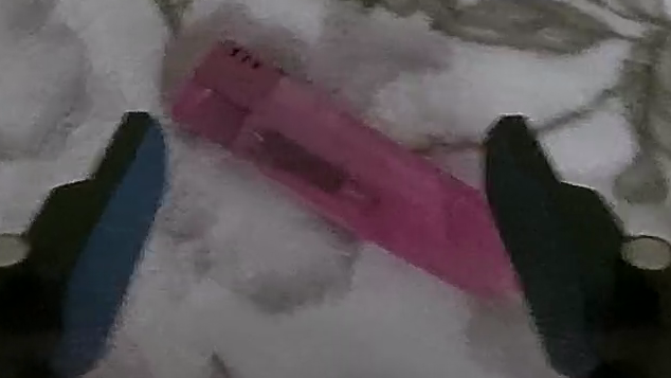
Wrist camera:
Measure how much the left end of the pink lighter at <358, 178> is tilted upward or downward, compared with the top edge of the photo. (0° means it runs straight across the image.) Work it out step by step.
Ends: left <194, 68>; right <526, 279>
Result: upward by 32 degrees
